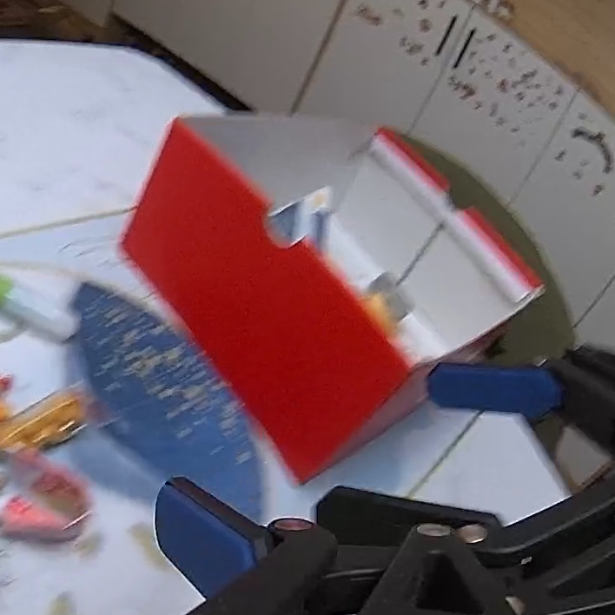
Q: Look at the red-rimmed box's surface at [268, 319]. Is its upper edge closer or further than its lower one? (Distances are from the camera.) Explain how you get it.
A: Normal (right, down, forward): (-0.56, 0.18, -0.81)
Result: Closer.
